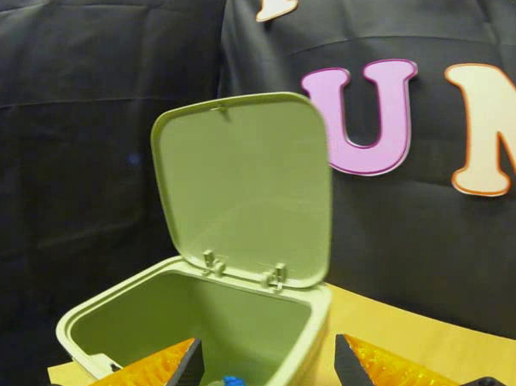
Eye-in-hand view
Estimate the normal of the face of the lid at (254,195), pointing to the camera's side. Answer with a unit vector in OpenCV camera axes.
(-0.46, 0.23, -0.86)
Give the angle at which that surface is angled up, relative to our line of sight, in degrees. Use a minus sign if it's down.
-16
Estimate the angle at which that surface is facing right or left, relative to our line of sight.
29° left
